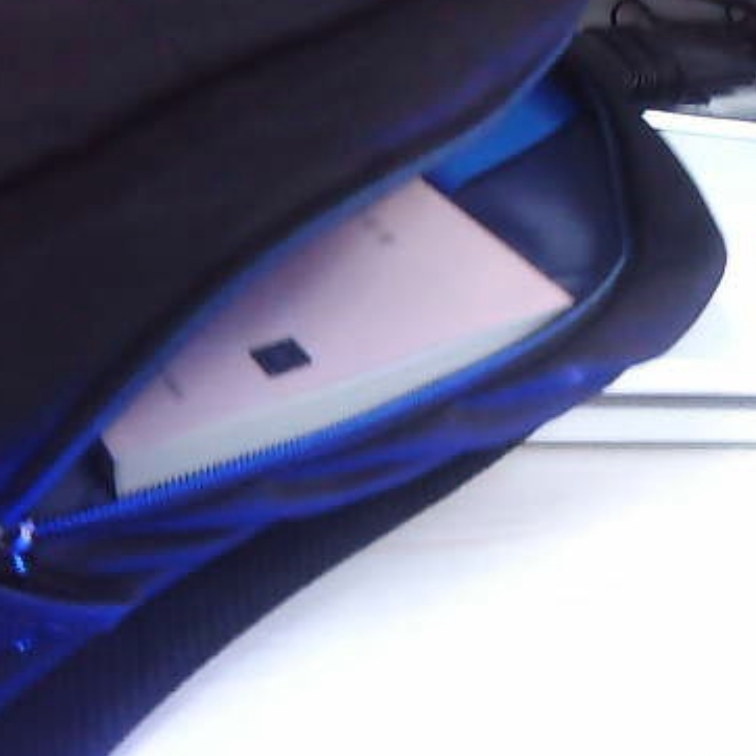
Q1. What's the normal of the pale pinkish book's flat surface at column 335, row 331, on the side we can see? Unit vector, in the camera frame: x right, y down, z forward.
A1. x=-0.03, y=-0.77, z=-0.64

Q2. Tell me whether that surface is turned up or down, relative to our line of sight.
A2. up

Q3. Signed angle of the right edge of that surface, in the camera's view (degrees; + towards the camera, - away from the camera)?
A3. 5

